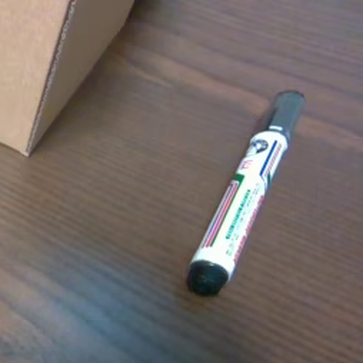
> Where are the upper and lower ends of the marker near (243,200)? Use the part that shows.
(295,91) and (199,295)
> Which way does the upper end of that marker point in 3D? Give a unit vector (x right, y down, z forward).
x=0.28, y=-0.60, z=0.74
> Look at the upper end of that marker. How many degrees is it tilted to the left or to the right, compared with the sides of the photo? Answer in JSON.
{"direction": "right", "degrees": 25}
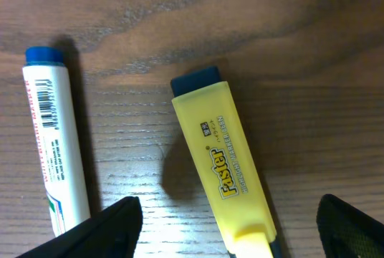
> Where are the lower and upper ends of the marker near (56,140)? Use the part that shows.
(72,230) and (40,47)
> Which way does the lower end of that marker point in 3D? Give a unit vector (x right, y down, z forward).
x=0.12, y=0.99, z=0.08
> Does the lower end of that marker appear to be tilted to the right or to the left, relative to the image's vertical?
right
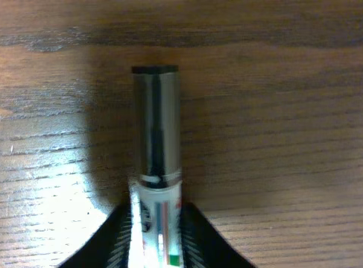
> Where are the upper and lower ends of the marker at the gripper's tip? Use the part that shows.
(155,65) and (162,267)
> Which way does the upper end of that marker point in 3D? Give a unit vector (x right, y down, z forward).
x=-0.02, y=-0.98, z=-0.21
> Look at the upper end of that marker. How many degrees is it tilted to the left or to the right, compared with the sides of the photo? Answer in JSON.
{"direction": "left", "degrees": 2}
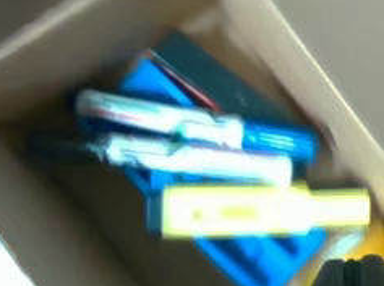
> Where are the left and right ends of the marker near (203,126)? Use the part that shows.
(76,100) and (317,149)
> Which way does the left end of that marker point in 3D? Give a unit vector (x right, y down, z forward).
x=-0.94, y=-0.21, z=0.28
